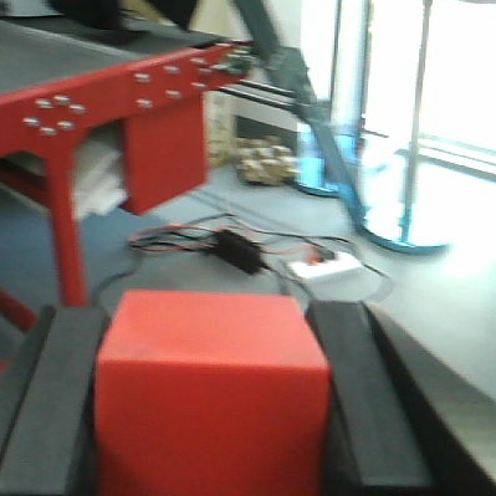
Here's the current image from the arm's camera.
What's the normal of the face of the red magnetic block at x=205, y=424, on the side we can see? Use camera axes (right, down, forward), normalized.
[0.10, 0.32, -0.94]
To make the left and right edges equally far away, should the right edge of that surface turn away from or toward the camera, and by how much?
Turn it 2 deg toward the camera.
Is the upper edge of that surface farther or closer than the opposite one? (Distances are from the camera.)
Closer.
